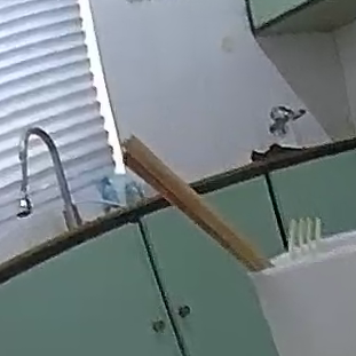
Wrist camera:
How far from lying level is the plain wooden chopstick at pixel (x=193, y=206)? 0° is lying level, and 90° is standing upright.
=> 61°.
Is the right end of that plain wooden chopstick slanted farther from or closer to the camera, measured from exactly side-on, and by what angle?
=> 0°.
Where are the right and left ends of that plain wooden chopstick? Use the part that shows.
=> (x=264, y=270) and (x=123, y=143)
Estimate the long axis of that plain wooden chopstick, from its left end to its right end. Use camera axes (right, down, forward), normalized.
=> [0.73, 0.68, -0.05]
